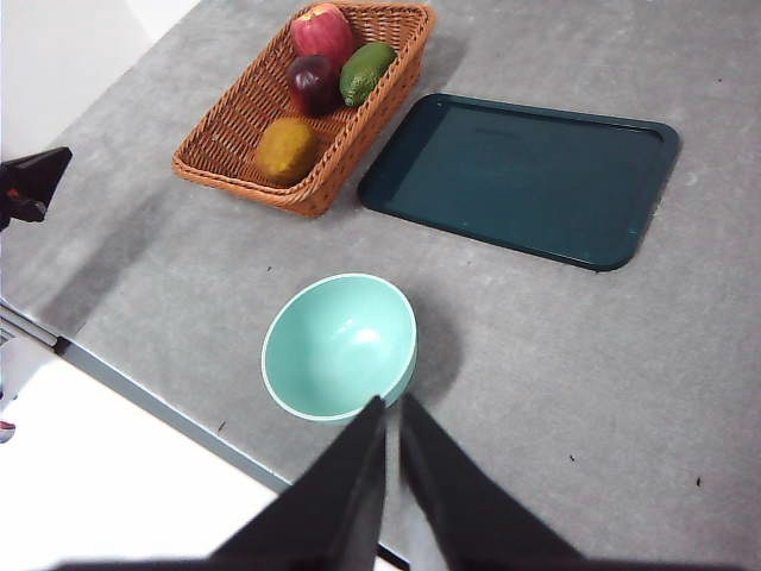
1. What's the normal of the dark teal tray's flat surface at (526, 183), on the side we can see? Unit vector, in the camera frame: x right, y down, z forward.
x=-0.29, y=-0.53, z=-0.79
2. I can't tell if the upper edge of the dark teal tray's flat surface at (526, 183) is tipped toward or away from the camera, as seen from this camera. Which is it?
Away from the camera.
